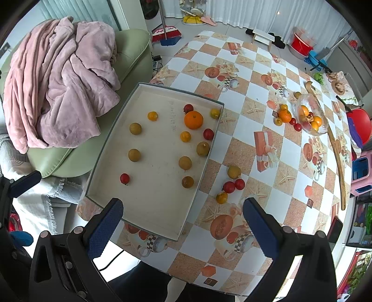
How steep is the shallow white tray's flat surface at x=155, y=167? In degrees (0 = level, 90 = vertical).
2°.

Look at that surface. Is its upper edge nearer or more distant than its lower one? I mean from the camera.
More distant.

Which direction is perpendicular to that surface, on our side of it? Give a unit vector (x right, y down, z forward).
(-0.01, -0.28, -0.96)

